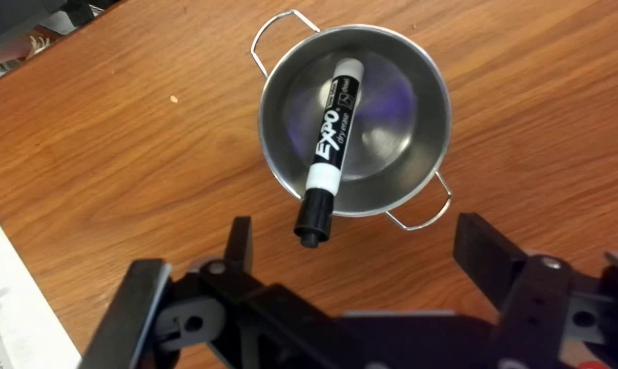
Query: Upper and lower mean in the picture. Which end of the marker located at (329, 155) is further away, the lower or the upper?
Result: the upper end
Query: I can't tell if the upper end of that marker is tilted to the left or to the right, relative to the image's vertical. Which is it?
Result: to the right
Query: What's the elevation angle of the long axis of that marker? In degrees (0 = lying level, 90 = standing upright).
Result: 44°
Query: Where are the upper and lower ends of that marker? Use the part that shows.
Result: (350, 58) and (309, 247)
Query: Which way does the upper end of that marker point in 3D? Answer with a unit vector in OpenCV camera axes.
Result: [0.20, -0.85, 0.48]
